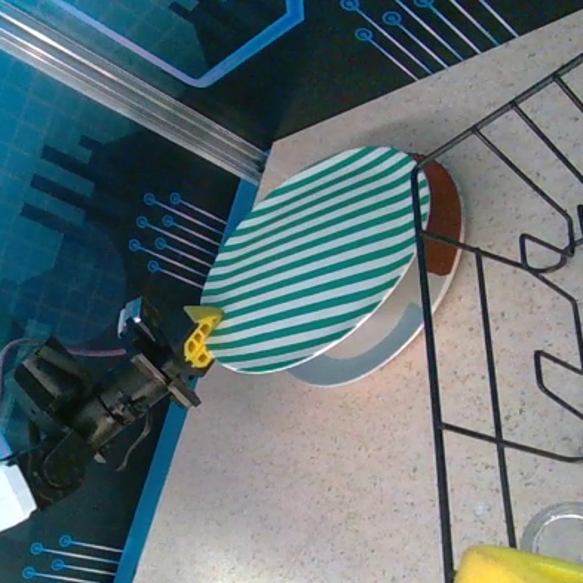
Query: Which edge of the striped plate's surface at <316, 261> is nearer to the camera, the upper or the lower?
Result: The lower edge
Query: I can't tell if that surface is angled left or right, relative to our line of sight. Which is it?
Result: Left
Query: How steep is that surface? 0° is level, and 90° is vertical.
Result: 12 deg
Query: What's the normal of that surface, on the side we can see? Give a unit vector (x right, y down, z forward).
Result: [-0.62, -0.52, -0.59]
